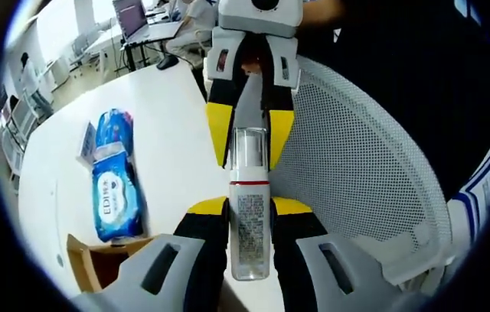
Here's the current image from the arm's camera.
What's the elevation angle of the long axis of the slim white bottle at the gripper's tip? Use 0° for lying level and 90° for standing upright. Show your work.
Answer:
Ends: upper (248, 126); lower (250, 281)
Axis, lower to upper (right, down, forward): [-0.01, -0.99, 0.13]
Up: [0.07, -0.52, -0.85]
Result: 24 degrees.
